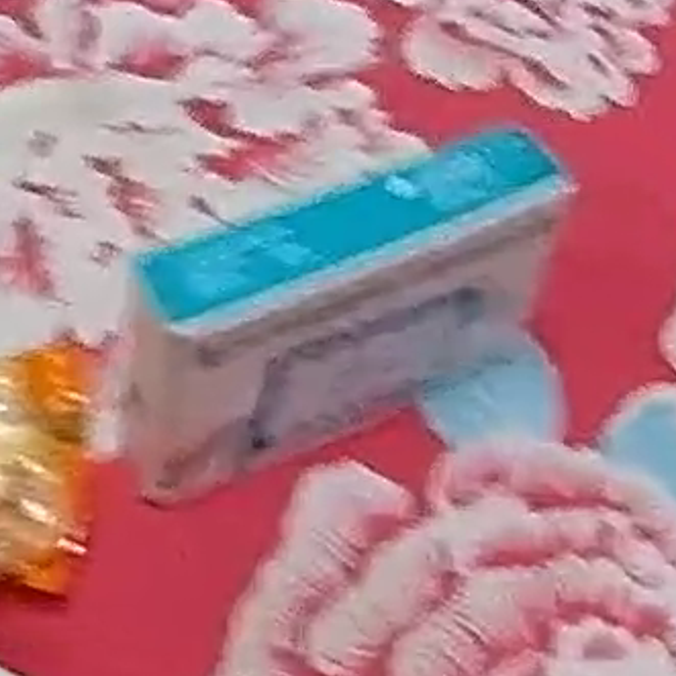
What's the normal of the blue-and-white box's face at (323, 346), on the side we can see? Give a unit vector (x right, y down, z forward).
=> x=0.52, y=0.69, z=-0.51
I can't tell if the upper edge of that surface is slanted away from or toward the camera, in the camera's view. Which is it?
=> Toward the camera
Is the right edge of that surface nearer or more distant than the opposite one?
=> More distant
